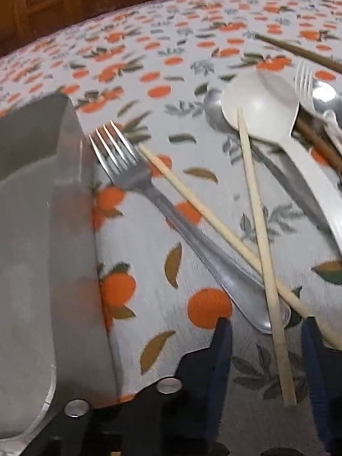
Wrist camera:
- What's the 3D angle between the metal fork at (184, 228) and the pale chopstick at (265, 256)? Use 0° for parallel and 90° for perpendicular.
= 35 degrees
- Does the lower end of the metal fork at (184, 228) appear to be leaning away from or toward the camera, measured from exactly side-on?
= Toward
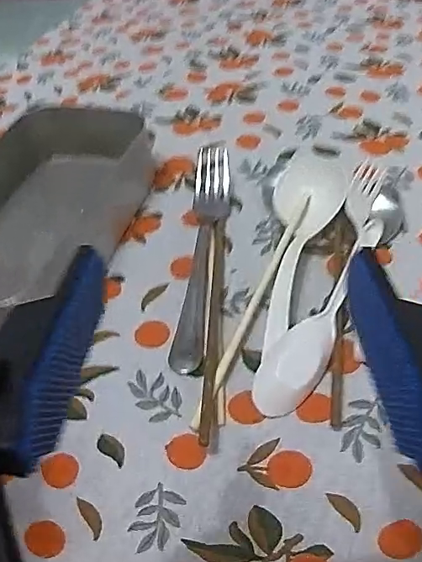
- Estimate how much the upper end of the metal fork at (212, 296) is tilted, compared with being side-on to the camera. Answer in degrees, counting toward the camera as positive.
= -43
